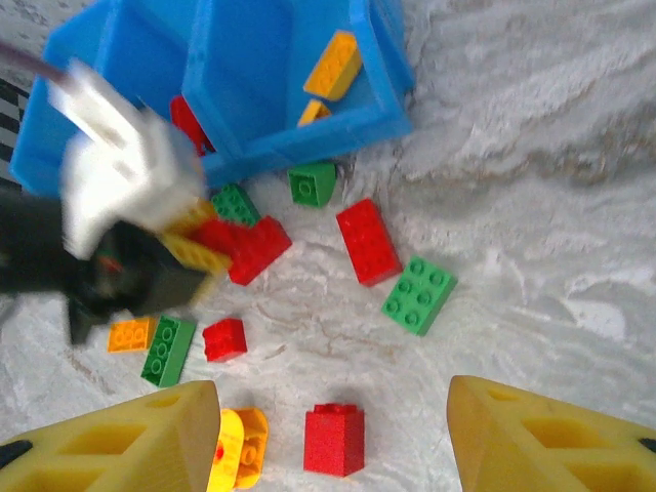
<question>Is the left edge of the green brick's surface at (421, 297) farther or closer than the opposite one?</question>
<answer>Farther</answer>
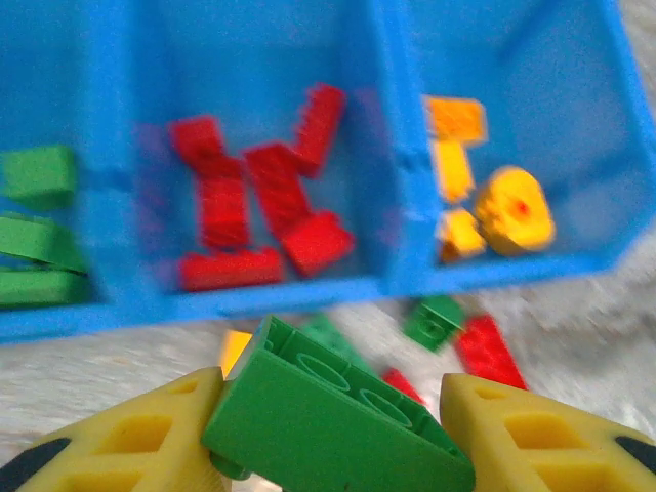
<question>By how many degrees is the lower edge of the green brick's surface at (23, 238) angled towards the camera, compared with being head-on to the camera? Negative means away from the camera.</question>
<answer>16</answer>
